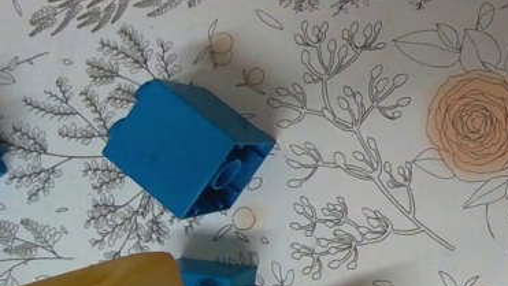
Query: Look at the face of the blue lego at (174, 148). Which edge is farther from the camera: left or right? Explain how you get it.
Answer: Normal (right, down, forward): x=-0.45, y=0.01, z=-0.89
Result: Left
